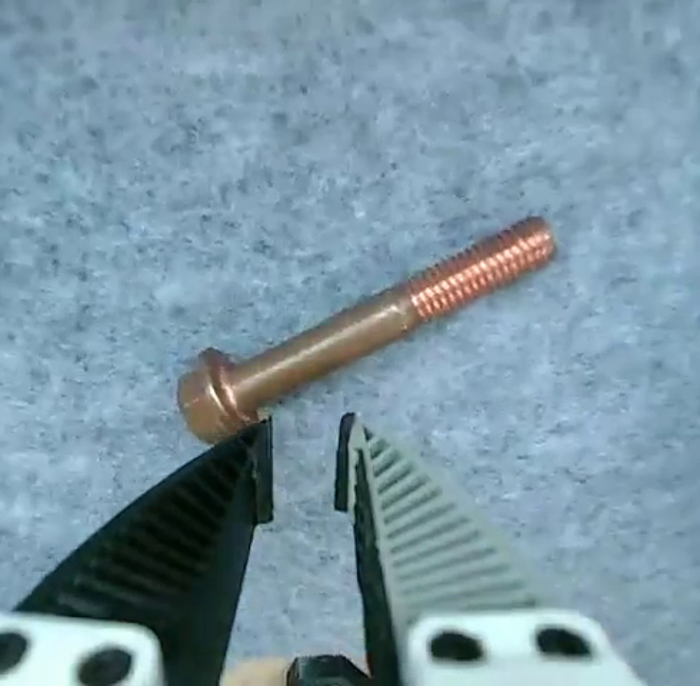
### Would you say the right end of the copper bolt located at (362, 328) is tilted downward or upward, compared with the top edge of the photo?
up

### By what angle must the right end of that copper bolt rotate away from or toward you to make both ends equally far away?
turn it away from me by 8°

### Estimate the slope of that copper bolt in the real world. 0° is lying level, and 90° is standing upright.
2°

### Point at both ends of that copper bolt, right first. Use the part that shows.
(553, 235) and (182, 415)

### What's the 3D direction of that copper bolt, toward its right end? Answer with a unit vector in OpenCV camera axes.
x=0.89, y=-0.43, z=-0.15

